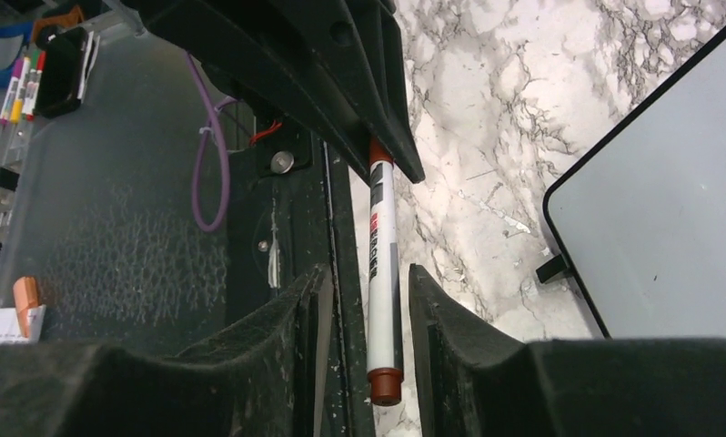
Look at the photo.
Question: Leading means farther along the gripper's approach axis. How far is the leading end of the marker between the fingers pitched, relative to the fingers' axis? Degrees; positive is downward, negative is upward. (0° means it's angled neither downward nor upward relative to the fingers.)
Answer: 2

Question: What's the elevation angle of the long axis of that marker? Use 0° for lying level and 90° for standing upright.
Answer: 20 degrees

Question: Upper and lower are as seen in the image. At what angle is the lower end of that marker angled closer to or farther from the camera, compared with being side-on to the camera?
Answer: closer by 40 degrees

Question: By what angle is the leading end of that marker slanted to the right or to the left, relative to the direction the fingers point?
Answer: left by 1 degree

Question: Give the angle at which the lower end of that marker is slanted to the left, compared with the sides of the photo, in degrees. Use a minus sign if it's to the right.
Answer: -2

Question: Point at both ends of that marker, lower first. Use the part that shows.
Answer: <388, 405> and <380, 138>

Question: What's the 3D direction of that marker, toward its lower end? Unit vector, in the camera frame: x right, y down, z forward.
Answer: x=-0.01, y=0.74, z=-0.67

